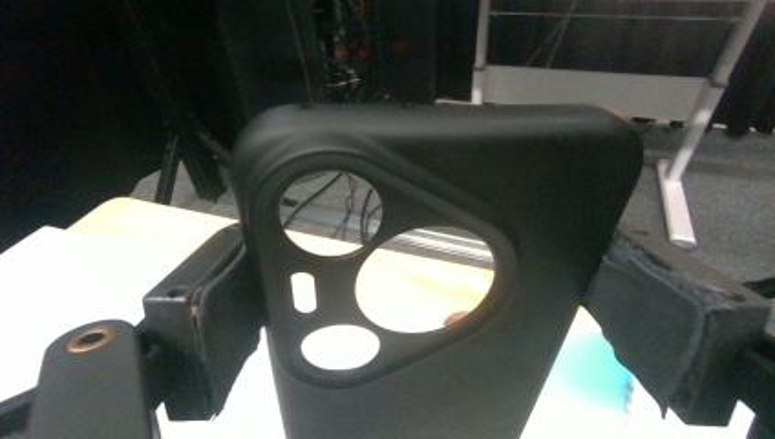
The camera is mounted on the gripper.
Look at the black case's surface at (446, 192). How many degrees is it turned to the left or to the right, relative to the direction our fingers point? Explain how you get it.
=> Normal (right, down, forward): x=0.09, y=0.46, z=-0.89
Fingers: x=-0.01, y=-0.31, z=0.95
Result: 5 degrees right
